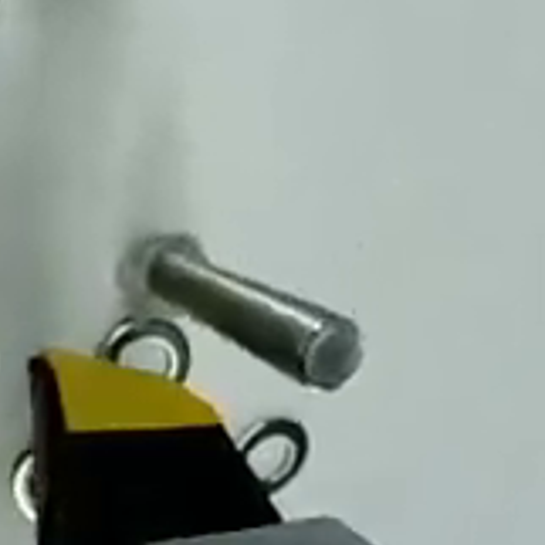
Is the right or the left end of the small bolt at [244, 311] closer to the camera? right
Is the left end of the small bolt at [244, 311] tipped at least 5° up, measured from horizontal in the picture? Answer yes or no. yes
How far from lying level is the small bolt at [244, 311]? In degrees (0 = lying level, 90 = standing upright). 89°
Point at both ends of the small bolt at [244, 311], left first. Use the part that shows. [131, 249] and [356, 370]
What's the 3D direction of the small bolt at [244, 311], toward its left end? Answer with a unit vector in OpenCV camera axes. x=-0.48, y=-0.19, z=0.86
